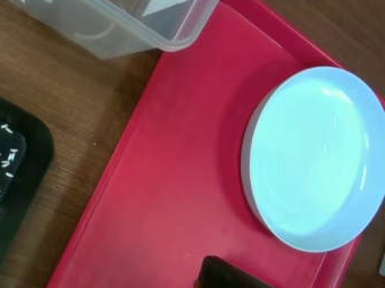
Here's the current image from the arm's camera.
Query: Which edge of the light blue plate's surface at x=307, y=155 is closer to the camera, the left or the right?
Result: Left.
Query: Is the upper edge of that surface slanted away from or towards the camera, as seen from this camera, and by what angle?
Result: 5° towards.
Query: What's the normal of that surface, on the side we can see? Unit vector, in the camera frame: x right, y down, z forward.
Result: (0.62, 0.03, -0.78)
